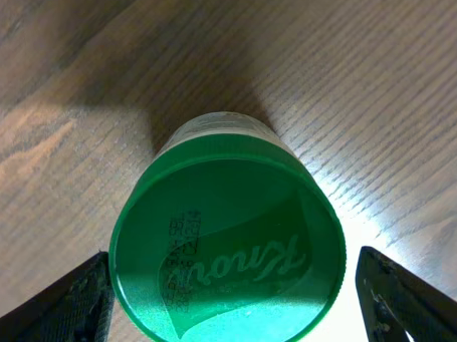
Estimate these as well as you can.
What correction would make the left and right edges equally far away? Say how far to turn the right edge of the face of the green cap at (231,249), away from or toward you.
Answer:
Turn it toward me by 1 degree
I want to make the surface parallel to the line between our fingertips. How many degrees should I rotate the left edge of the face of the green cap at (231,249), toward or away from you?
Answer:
Turn it away from me by 1 degree
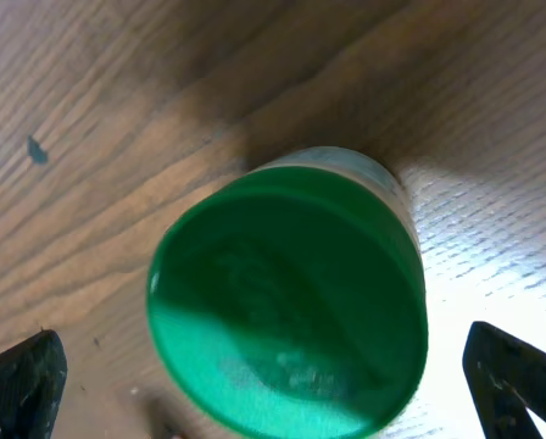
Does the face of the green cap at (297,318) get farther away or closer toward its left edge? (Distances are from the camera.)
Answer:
Farther away
